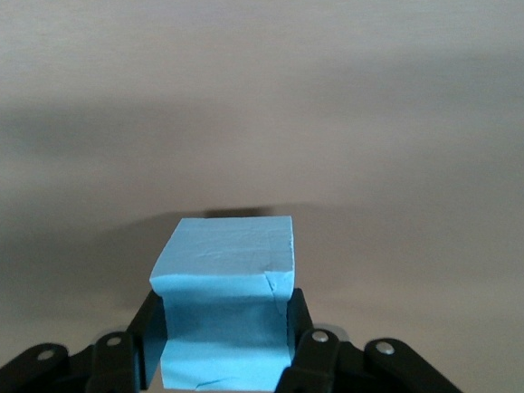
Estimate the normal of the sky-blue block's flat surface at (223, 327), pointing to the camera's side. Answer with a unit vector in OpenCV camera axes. (-0.04, 0.31, -0.95)
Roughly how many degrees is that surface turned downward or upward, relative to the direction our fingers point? Down by 8 degrees
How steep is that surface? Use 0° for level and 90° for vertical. 6 degrees
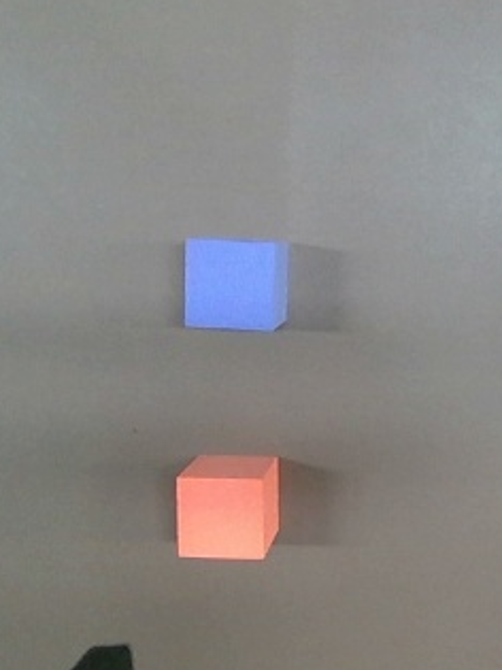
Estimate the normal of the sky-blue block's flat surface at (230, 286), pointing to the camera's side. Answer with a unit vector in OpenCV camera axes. (-0.21, 0.15, -0.97)
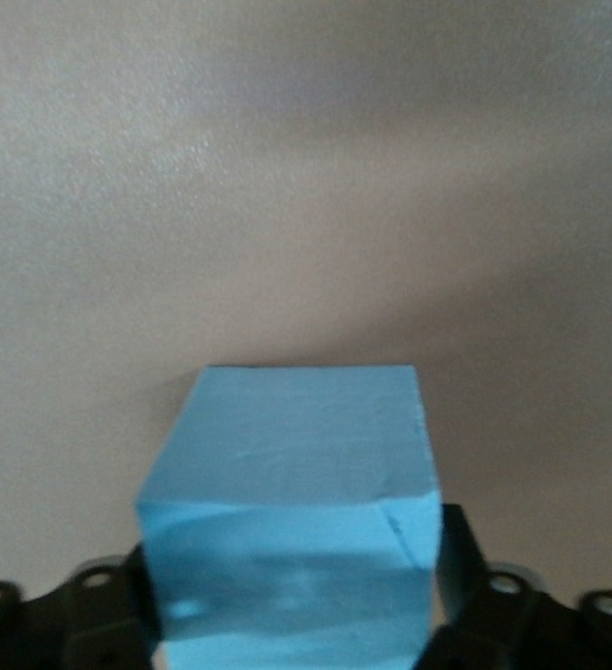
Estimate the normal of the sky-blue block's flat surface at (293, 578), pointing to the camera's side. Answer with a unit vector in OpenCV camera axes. (-0.09, 0.36, -0.93)
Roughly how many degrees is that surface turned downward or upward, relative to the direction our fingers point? Down by 16 degrees
